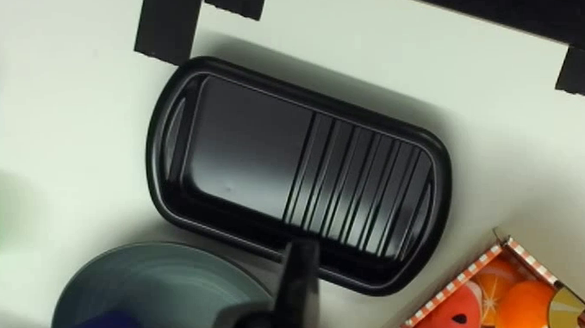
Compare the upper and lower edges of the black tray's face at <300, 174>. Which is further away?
lower
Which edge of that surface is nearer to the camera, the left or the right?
right
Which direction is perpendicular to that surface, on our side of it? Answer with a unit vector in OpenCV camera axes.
(-0.30, 0.27, -0.92)
